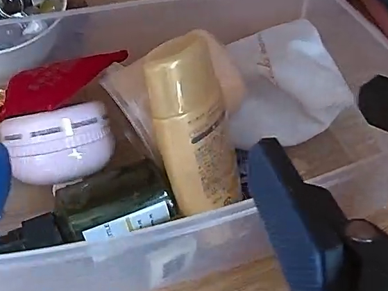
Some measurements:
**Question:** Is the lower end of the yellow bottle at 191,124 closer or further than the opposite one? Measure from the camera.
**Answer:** Further.

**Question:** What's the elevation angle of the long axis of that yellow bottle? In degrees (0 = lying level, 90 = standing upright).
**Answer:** 59 degrees.

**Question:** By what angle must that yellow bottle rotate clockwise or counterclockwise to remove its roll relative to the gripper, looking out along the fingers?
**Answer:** Turn it clockwise by 13 degrees.

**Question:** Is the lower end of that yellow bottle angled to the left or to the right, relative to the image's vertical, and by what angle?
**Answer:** To the right by 11 degrees.

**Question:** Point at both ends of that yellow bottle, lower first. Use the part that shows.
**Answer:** 207,211 and 173,37

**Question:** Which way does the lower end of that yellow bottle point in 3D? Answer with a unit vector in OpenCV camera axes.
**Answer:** x=0.18, y=0.91, z=0.38

